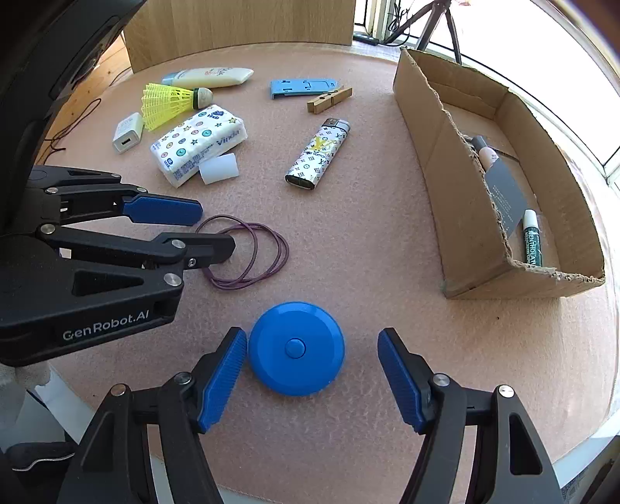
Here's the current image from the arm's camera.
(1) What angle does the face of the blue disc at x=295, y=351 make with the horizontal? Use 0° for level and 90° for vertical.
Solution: 1°
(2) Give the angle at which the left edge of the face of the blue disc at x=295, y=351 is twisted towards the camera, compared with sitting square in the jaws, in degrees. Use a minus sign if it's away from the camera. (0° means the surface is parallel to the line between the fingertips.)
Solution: -1
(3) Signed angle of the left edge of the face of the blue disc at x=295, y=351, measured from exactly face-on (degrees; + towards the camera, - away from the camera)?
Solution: -5
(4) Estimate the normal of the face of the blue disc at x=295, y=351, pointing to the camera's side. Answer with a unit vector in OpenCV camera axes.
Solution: (-0.02, -0.38, -0.92)
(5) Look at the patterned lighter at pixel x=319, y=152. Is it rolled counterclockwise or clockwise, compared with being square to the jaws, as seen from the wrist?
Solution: clockwise
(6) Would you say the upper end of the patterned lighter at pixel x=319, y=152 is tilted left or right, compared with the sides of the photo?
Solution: right
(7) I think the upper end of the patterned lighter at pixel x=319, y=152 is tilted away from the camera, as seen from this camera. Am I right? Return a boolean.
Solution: true
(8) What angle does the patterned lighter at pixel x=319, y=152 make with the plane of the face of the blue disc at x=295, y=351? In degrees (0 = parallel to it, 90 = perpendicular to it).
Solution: 2°
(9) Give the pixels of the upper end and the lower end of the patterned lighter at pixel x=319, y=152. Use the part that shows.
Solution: x=342, y=118 and x=296, y=187
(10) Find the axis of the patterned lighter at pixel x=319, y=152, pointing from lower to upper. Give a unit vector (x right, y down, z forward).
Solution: (0.41, -0.84, 0.37)
